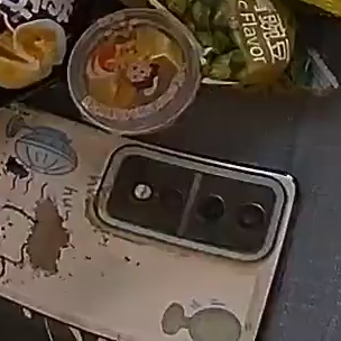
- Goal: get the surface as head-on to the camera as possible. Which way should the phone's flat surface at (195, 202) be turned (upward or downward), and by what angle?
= Turn it 11° down
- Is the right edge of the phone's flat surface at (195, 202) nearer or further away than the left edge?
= Nearer
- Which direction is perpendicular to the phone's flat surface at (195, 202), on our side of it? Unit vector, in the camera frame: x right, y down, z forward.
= [-0.21, -0.24, -0.95]
